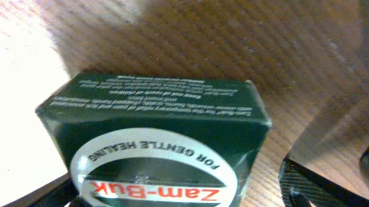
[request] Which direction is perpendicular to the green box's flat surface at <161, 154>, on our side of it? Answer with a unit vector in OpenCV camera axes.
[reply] (-0.03, 0.50, -0.86)
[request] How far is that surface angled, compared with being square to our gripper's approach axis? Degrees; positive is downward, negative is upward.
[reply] 4
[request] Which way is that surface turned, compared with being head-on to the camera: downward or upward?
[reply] downward
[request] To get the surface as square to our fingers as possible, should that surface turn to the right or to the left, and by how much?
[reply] turn it 1° to the right
